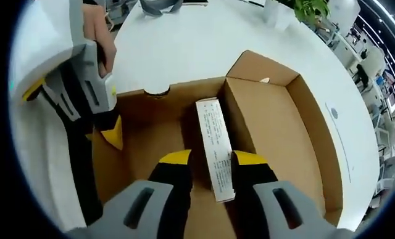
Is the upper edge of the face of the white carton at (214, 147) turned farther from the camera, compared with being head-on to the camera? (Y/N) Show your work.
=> Normal (right, down, forward): (0.01, -0.36, -0.93)
Result: Y
